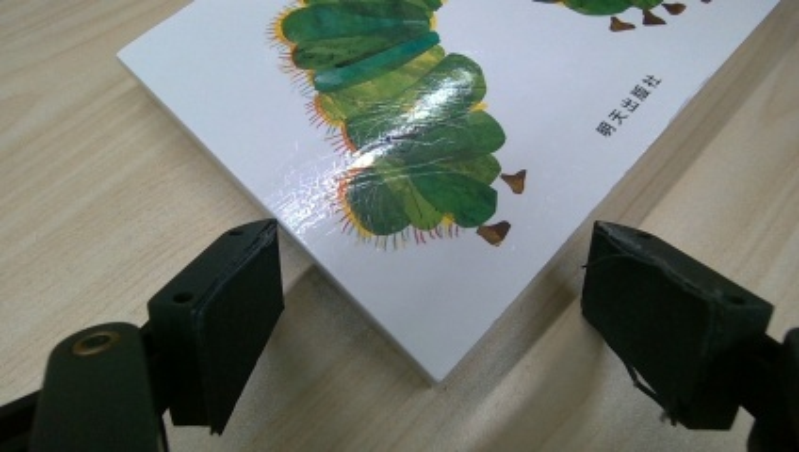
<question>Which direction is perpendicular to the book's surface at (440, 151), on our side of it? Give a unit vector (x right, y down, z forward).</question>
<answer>[0.01, -0.36, -0.93]</answer>
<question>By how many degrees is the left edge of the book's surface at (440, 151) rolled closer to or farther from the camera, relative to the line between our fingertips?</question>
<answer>closer by 1 deg</answer>
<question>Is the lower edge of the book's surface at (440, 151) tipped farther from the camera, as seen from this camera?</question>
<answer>nope</answer>
